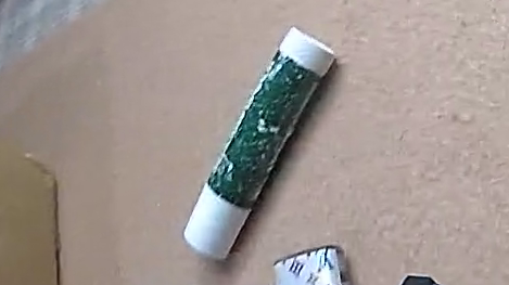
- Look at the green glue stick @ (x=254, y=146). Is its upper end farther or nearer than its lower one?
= nearer
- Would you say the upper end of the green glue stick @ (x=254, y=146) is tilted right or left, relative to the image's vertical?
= right
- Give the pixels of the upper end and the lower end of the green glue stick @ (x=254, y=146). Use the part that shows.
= (x=315, y=38) and (x=200, y=257)
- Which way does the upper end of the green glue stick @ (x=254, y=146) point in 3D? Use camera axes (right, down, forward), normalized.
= (0.48, -0.86, -0.20)
